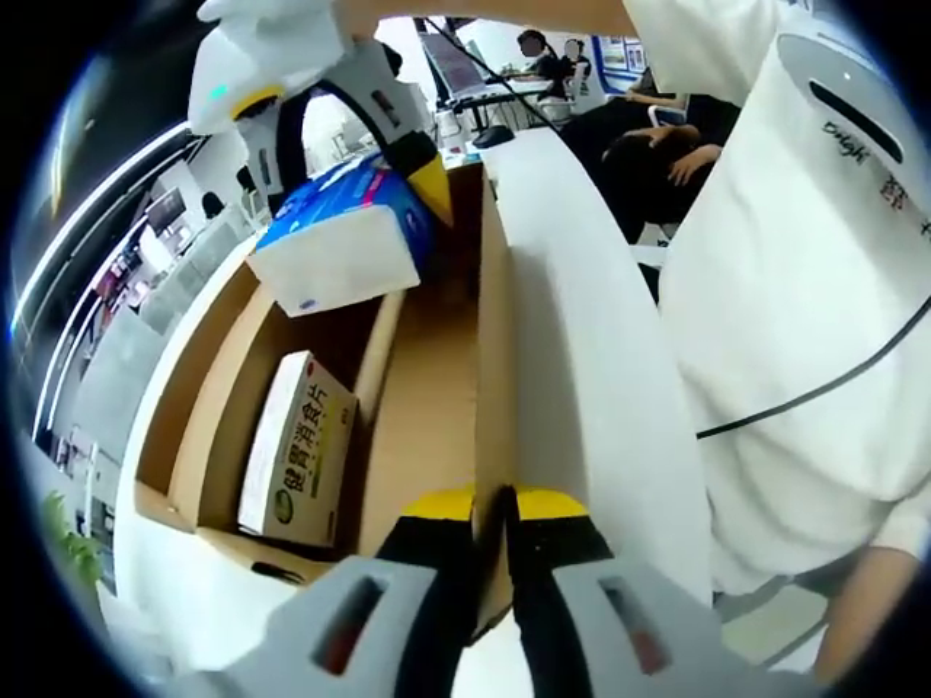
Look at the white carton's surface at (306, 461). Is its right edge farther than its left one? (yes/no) Yes
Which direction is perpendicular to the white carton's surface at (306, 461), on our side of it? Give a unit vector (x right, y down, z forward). x=0.96, y=-0.12, z=-0.26
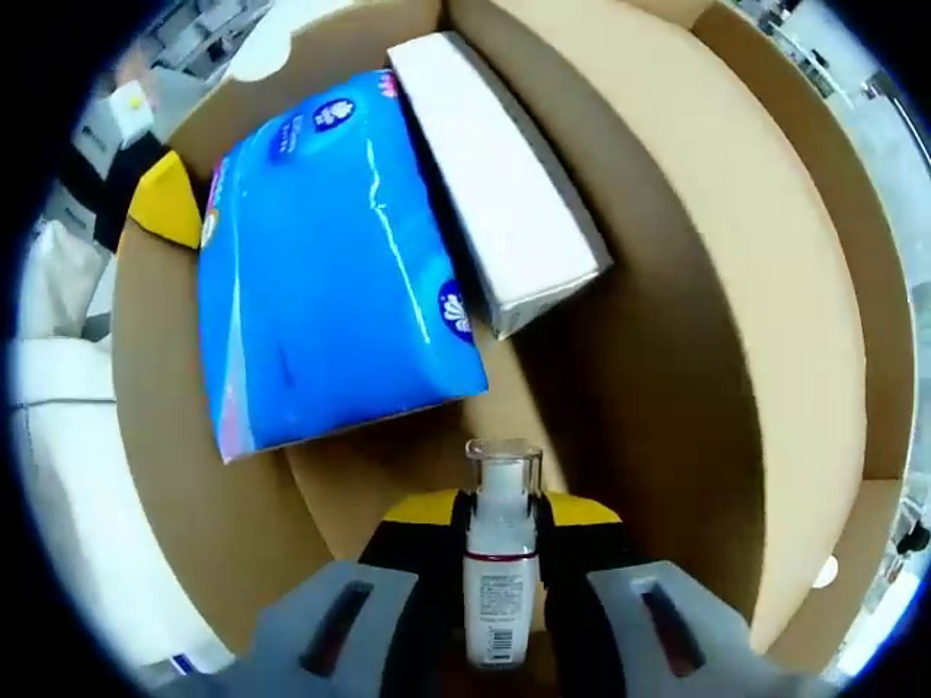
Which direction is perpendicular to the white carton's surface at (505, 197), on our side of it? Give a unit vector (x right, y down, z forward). x=-0.13, y=-0.06, z=-0.99
